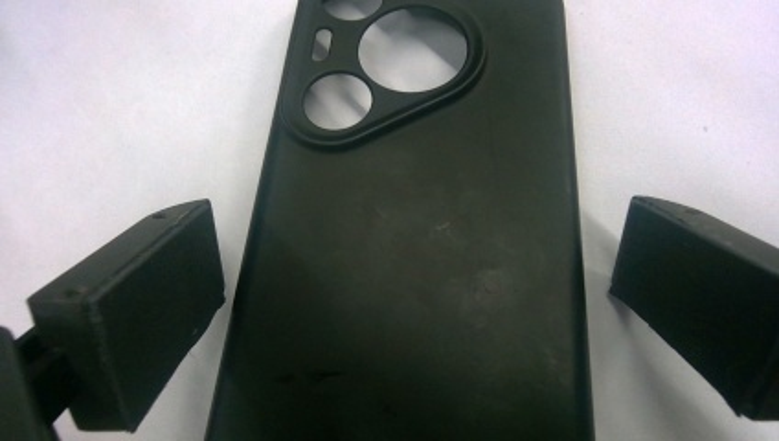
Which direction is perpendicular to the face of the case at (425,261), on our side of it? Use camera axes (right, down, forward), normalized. [-0.04, -0.35, -0.94]
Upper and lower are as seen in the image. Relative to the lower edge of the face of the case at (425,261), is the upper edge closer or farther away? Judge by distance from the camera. Farther away.
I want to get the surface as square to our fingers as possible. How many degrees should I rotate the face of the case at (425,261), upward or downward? Turn it 38 degrees down.
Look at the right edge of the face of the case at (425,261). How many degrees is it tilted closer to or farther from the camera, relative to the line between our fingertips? 3 degrees closer.
